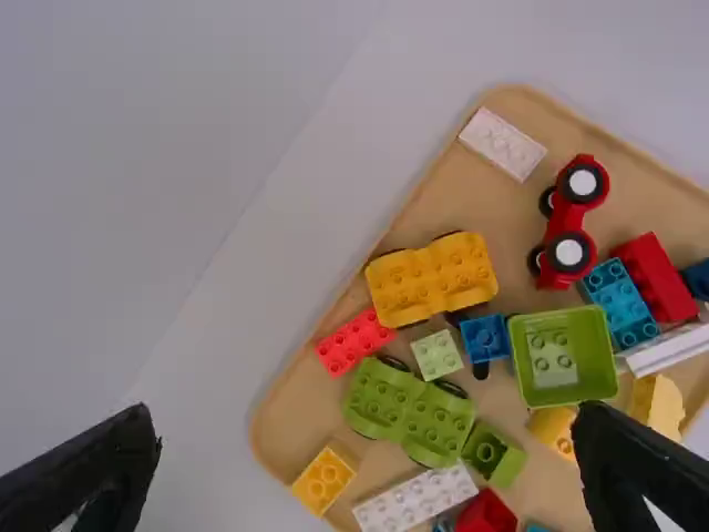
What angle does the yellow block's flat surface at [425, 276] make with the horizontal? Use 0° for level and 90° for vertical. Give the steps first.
Normal (right, down, forward): (-0.17, -0.13, -0.98)
Up: (-0.20, -0.12, -0.97)
Result: 1 degree.
